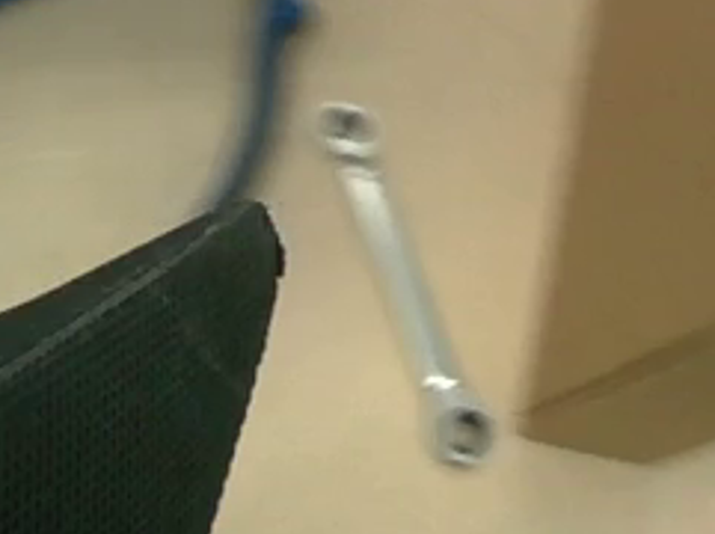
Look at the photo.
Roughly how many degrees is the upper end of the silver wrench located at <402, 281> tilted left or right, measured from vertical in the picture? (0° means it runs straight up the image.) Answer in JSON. {"direction": "left", "degrees": 21}
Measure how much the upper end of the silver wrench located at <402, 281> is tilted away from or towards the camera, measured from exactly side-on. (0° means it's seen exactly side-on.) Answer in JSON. {"direction": "away", "degrees": 8}
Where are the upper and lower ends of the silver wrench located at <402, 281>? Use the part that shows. <333, 102> and <474, 466>
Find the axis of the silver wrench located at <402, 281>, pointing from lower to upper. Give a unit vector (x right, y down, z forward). x=-0.36, y=-0.92, z=0.16
